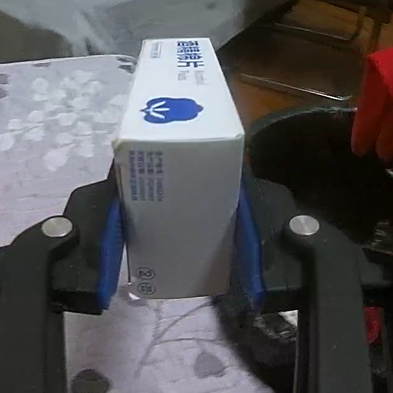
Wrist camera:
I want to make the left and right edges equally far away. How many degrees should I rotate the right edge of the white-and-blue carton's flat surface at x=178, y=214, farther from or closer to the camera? turn it 1 deg closer to the camera
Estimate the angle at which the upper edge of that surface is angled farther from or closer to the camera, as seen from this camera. 37 deg closer
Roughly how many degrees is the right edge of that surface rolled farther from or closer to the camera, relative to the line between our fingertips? 0 deg
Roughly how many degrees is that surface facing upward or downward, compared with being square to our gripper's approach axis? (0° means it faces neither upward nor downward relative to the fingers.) 2 deg up
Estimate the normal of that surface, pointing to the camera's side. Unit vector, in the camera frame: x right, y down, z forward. x=0.05, y=0.56, z=-0.82
